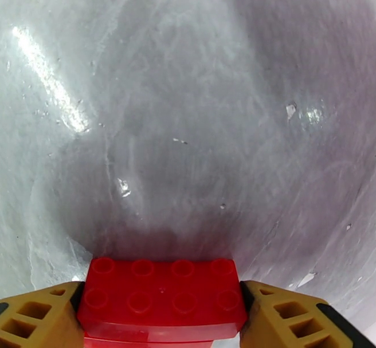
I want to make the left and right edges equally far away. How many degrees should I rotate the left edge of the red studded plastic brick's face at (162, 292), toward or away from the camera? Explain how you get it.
Normal (right, down, forward): x=0.09, y=-0.78, z=-0.62
Result: Turn it away from the camera by 2 degrees
